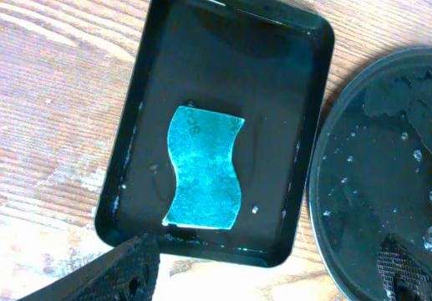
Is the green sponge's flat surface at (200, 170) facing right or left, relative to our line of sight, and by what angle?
1 degree right
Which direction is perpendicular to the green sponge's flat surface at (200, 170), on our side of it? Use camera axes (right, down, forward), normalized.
x=0.06, y=0.07, z=-1.00
